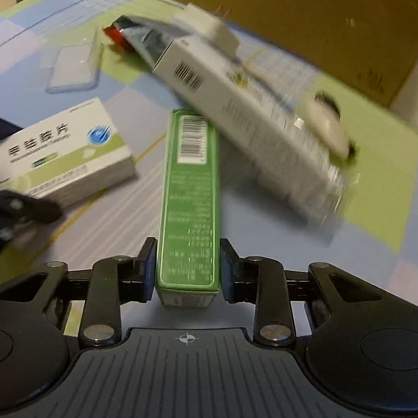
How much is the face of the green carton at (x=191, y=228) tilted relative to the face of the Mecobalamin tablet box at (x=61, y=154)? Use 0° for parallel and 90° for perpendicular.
7 deg

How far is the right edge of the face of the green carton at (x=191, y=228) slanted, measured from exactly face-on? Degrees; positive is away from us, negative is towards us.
2

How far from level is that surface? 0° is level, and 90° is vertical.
5 deg

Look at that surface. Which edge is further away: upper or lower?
upper

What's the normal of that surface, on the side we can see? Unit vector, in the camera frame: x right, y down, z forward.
(0.07, -0.50, -0.86)

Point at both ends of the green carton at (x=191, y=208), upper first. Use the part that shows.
(x=195, y=110) and (x=187, y=306)

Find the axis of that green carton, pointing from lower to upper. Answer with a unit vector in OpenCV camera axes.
(0.00, -0.84, 0.54)

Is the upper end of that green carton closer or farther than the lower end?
farther

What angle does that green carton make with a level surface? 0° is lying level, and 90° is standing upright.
8 deg

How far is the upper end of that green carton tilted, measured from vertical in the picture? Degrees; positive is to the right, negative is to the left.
2

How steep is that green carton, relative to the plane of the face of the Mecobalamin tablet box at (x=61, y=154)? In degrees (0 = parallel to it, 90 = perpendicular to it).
9 deg

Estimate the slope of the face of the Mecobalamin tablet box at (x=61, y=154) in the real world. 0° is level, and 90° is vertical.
2 deg

